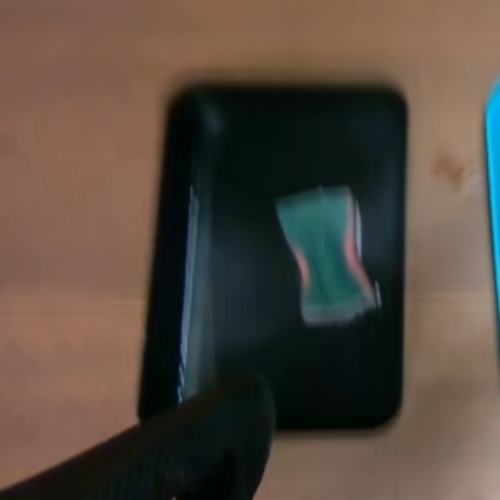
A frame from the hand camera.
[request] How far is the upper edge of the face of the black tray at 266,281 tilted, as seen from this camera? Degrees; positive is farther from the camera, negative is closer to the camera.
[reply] 1
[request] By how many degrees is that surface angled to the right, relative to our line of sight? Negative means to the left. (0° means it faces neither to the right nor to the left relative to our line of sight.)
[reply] -22
